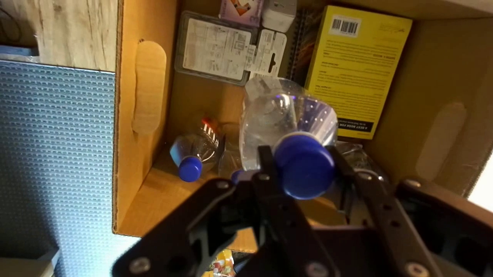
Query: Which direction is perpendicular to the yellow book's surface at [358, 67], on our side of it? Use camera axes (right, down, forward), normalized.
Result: [0.02, 0.39, -0.92]
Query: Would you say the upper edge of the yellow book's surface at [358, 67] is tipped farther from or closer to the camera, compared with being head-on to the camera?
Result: closer
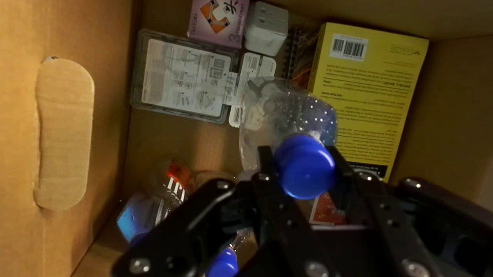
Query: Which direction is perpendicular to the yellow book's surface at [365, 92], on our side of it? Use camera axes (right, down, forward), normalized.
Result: [0.09, 0.28, -0.96]
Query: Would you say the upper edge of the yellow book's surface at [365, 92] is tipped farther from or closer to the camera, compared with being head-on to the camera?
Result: closer
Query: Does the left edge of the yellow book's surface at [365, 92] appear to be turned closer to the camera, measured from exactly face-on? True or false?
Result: true
